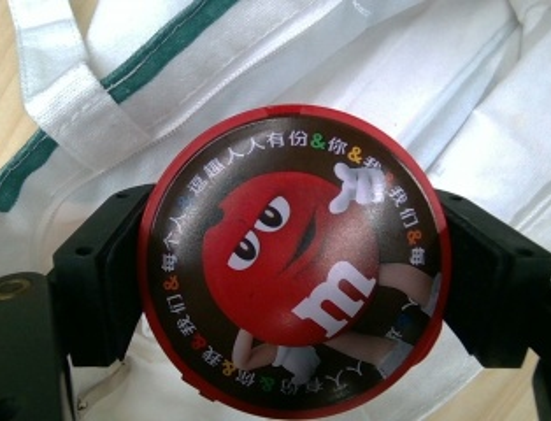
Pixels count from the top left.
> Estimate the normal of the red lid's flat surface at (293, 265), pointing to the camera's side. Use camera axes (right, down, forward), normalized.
x=0.02, y=0.08, z=-1.00
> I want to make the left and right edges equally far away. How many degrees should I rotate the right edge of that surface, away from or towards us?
Turn it towards us by 4°.
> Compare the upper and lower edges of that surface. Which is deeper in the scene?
Lower.
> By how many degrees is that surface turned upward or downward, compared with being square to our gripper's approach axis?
Up by 13°.
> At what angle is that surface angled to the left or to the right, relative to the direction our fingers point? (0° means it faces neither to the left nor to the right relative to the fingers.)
Left by 2°.
